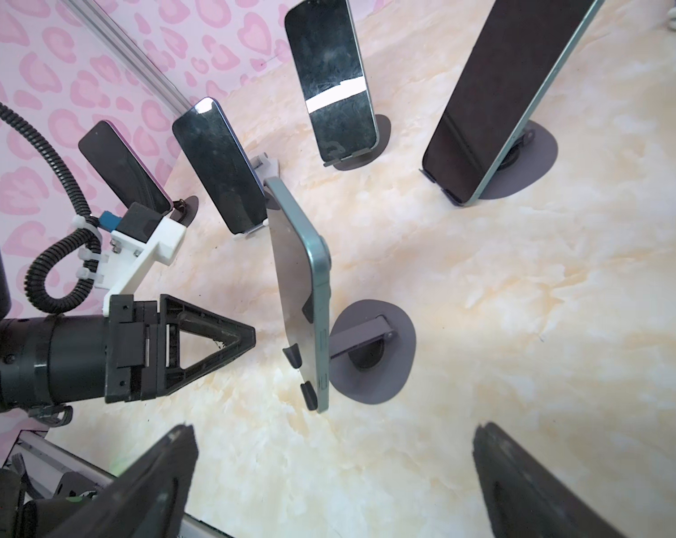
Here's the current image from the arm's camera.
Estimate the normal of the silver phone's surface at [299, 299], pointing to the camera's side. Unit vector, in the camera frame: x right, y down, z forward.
(-0.89, 0.30, -0.34)

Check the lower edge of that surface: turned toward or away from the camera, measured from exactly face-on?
away

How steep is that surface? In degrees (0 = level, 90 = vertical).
56°

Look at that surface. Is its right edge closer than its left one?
yep

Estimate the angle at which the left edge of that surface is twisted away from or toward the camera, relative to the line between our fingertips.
64° away

